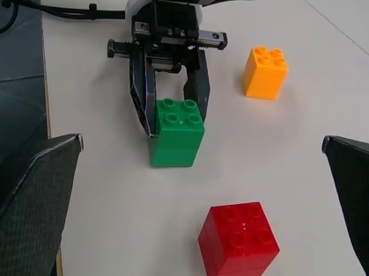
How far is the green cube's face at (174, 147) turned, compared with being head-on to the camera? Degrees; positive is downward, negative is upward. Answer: 46
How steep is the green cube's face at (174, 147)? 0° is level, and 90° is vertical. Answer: 87°
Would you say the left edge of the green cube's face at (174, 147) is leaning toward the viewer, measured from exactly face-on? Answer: yes
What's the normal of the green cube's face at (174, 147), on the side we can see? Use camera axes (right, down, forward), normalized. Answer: (0.15, 0.70, -0.70)
